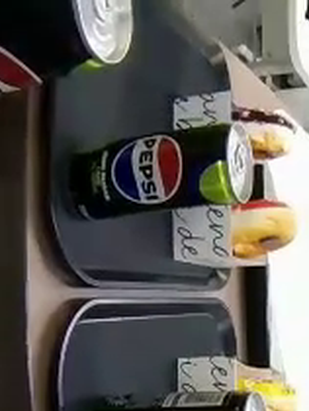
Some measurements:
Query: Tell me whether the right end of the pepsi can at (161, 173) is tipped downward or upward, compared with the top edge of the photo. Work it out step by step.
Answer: Ends: right (252, 159); left (70, 191)
Result: upward
